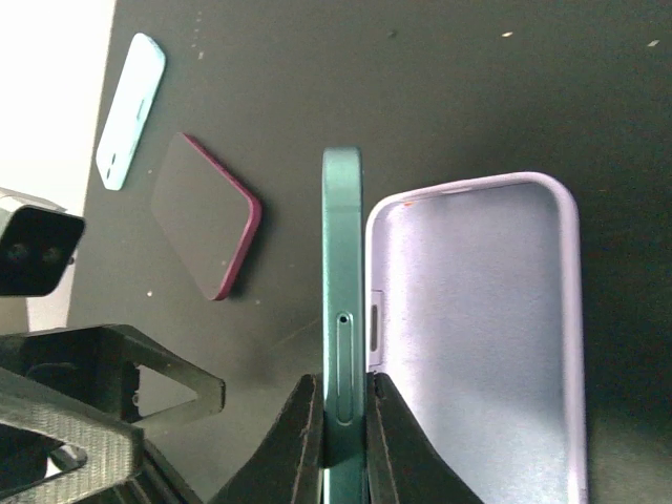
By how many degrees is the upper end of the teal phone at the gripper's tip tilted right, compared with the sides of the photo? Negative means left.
-1
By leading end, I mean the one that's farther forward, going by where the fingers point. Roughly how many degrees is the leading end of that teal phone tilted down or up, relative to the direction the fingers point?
58 deg up.
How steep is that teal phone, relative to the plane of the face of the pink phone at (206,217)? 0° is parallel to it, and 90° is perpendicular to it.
2 deg.
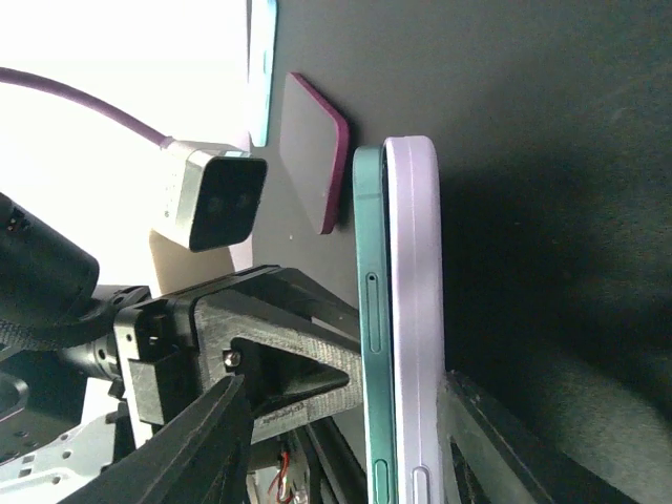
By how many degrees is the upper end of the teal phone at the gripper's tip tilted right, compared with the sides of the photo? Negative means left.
-3
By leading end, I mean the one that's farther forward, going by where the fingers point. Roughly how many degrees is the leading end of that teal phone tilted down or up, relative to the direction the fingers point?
65 deg up.
